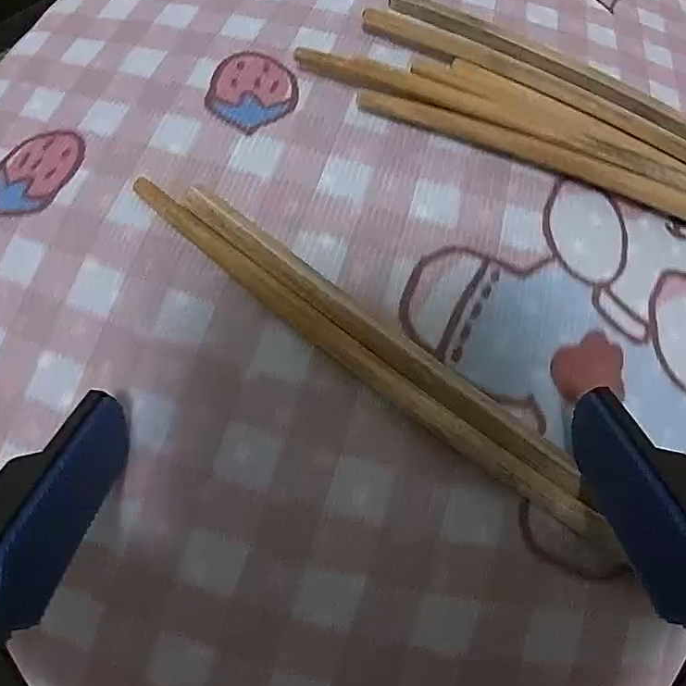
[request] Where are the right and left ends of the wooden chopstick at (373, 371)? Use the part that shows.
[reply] (619, 545) and (135, 180)
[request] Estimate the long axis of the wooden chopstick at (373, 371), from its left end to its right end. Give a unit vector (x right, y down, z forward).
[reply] x=0.78, y=0.60, z=-0.17
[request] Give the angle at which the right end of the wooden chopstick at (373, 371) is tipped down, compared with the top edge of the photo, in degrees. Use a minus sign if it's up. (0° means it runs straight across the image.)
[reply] 37
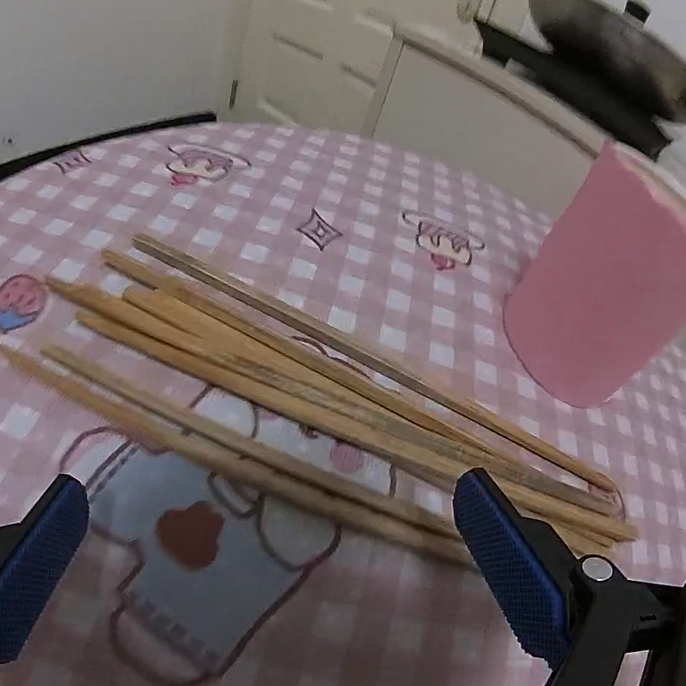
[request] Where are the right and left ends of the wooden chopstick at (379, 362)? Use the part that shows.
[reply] (617, 491) and (133, 239)
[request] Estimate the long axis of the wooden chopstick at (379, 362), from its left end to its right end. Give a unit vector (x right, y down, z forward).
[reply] x=0.89, y=0.45, z=-0.03
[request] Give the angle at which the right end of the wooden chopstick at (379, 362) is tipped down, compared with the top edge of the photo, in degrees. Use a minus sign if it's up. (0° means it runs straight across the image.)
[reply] 27
